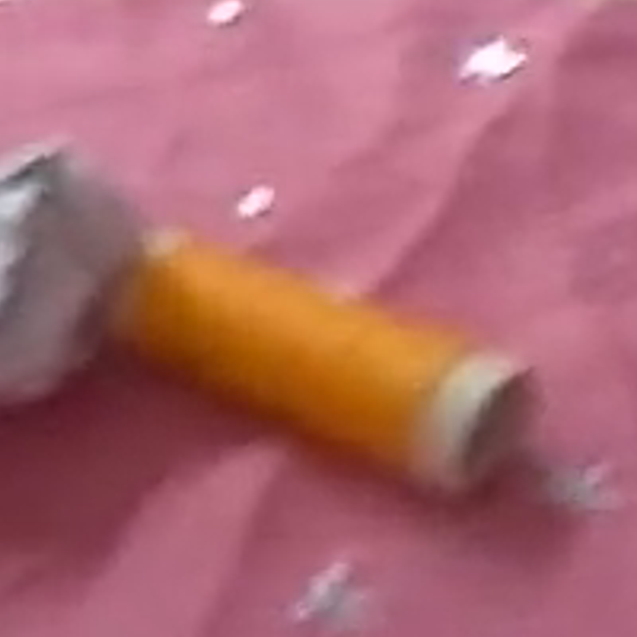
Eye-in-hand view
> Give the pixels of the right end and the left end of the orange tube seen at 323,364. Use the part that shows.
517,448 and 128,282
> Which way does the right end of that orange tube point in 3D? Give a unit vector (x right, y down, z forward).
x=0.79, y=0.32, z=-0.53
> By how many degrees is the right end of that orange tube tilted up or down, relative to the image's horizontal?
down by 23 degrees
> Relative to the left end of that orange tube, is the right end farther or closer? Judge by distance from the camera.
closer
